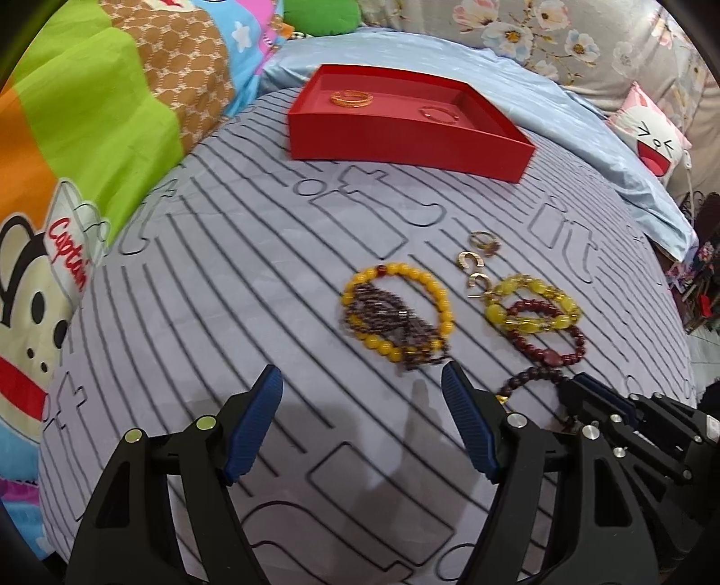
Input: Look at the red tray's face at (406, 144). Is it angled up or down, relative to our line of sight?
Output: down
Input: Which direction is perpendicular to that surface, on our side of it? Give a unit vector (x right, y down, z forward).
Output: [0.00, 0.87, -0.50]
